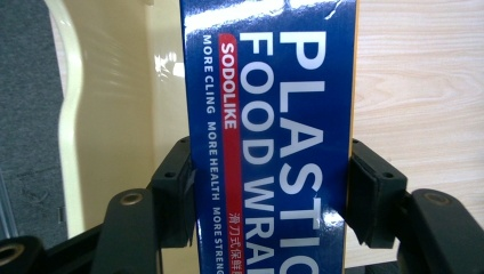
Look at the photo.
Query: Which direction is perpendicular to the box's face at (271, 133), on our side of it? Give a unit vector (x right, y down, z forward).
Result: [0.04, 0.18, -0.98]
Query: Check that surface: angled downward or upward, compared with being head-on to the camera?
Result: down
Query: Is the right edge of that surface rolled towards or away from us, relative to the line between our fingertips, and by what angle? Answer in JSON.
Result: {"direction": "away", "degrees": 2}
